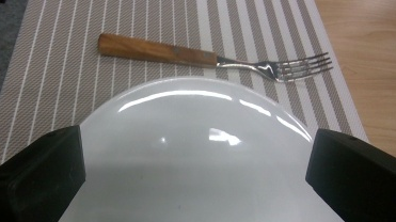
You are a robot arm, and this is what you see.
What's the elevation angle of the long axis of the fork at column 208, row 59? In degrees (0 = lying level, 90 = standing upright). 5°
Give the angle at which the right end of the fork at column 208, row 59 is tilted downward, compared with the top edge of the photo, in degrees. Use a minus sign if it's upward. 9
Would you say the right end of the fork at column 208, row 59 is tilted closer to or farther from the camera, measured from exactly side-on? farther
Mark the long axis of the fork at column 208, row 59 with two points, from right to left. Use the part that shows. column 329, row 77 and column 98, row 43
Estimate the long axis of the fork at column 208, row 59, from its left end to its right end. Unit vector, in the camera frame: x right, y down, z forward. x=0.93, y=0.08, z=0.35
